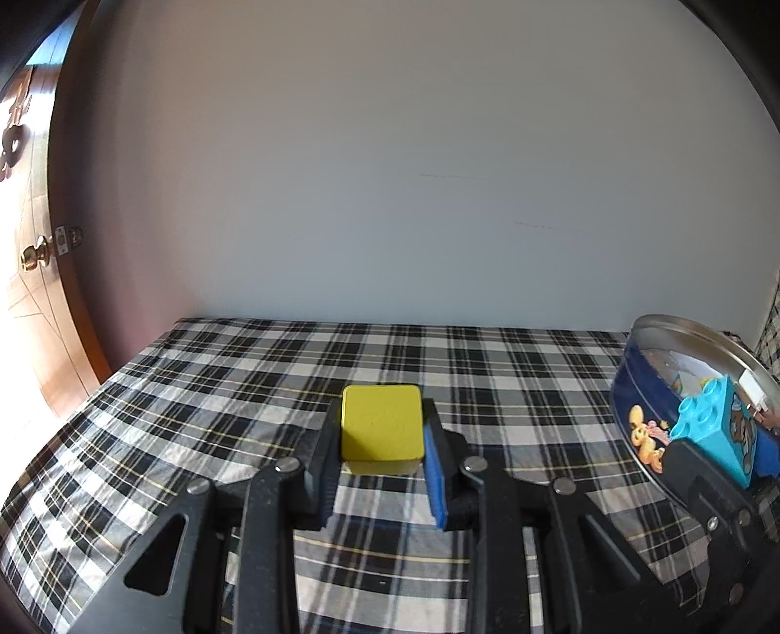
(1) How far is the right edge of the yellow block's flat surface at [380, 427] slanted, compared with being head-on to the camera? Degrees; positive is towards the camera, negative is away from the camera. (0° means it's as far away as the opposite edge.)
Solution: 0
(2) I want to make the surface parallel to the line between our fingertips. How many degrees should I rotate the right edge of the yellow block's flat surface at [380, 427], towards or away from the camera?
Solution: Turn it away from the camera by 1°
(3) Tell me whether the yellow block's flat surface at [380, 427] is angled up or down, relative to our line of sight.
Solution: Up
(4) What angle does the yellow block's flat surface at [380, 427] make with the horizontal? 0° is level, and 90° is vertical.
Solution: 26°
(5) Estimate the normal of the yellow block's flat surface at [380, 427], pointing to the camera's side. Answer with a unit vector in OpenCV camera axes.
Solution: x=0.02, y=-0.63, z=-0.78
